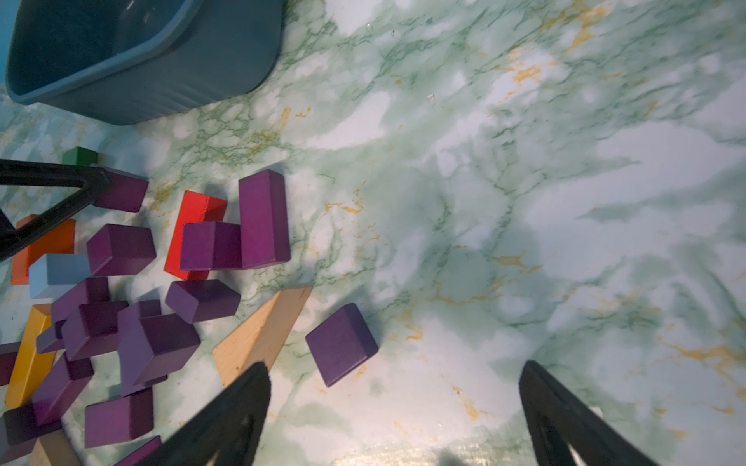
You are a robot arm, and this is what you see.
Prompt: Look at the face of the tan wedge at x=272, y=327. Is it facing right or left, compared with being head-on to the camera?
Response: Right

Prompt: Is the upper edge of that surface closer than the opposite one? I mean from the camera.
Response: Yes

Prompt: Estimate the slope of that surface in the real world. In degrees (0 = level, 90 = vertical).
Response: 89°

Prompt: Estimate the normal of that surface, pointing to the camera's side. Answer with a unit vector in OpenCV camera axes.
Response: [0.79, 0.48, -0.39]

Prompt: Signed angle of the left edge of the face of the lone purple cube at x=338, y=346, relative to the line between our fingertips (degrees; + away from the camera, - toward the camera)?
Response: 19

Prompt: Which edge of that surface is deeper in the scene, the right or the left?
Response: Left

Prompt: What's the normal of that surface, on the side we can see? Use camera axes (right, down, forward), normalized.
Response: [-0.37, -0.14, -0.92]

